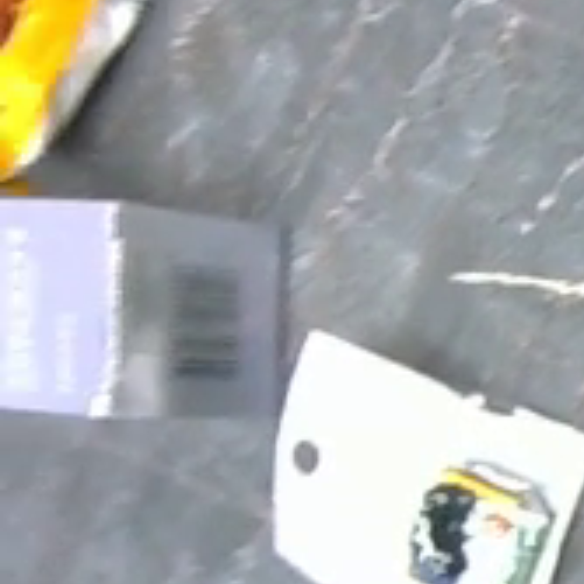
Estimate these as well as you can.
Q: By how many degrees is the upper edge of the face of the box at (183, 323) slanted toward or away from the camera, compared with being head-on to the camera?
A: 2 degrees toward the camera
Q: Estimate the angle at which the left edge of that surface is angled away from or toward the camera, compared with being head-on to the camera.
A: 37 degrees toward the camera
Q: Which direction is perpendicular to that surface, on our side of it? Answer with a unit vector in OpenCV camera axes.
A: x=0.65, y=0.02, z=-0.76
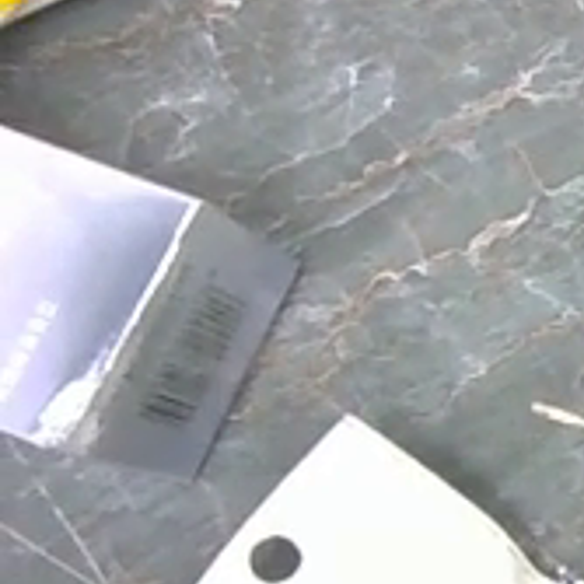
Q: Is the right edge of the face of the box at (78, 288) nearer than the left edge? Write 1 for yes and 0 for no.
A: 1
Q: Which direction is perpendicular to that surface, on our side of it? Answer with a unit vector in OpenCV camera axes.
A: x=-0.35, y=-0.25, z=-0.90
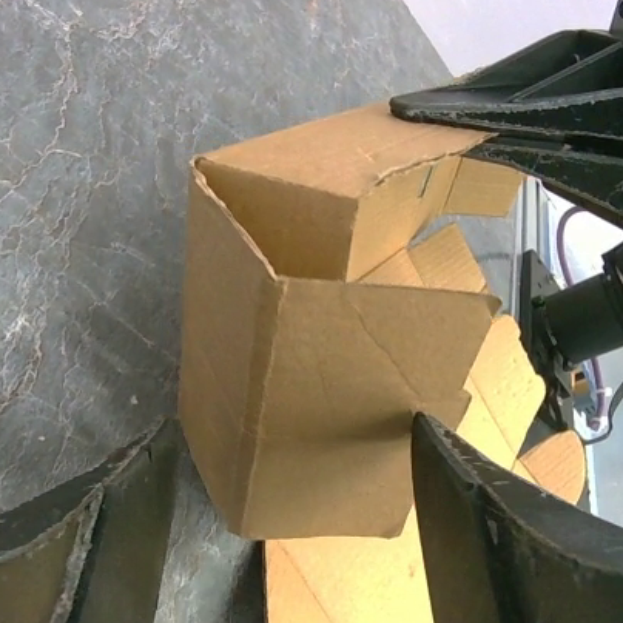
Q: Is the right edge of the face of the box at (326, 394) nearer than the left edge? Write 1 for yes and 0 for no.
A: 0
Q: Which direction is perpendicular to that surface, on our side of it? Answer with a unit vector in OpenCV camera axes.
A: x=0.21, y=0.52, z=-0.83
